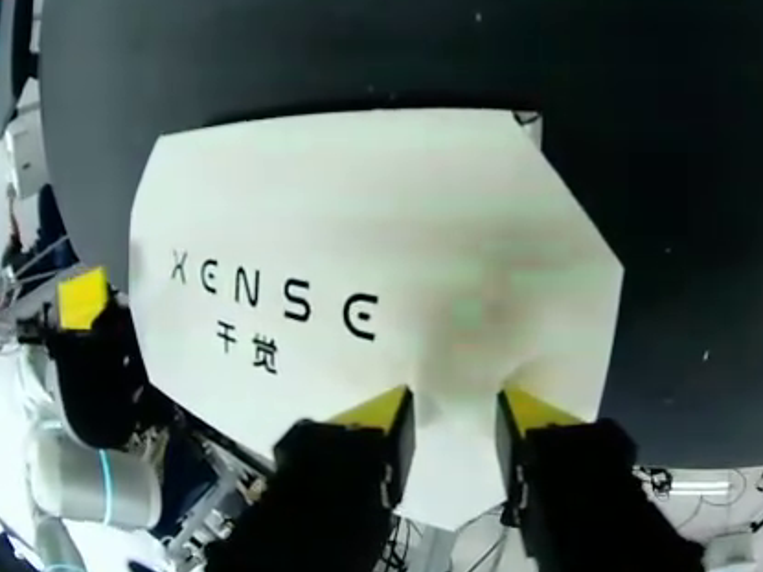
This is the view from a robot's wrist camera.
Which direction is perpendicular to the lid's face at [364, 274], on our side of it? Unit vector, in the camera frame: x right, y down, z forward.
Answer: (-0.47, 0.12, -0.87)
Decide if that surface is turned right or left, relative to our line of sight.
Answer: Left
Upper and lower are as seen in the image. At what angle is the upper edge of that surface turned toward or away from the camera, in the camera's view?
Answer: 6° toward the camera
